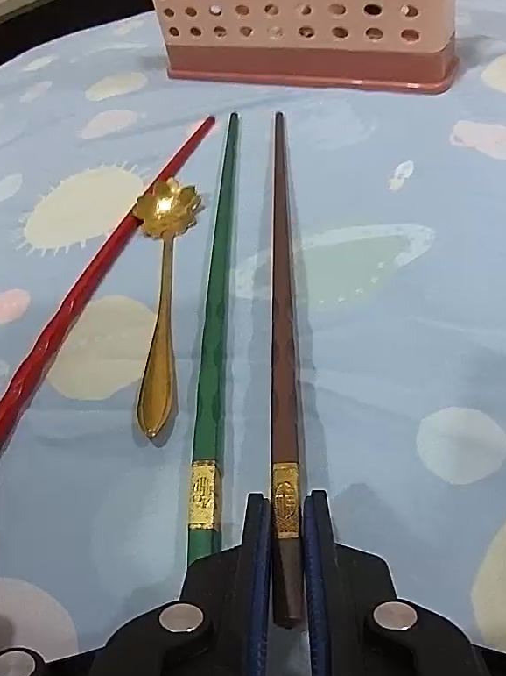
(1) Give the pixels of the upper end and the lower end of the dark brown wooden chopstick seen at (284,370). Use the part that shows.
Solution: (280,113) and (290,628)
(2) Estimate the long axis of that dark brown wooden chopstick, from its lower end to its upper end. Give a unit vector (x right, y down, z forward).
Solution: x=0.02, y=-0.74, z=0.67
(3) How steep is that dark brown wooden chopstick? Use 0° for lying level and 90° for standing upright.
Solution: 3 degrees
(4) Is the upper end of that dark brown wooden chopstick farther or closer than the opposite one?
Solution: Farther
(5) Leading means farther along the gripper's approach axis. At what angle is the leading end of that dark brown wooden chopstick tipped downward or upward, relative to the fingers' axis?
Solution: Upward by 37 degrees
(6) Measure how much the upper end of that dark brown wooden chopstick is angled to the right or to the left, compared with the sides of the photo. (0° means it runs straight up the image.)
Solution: To the left by 1 degree
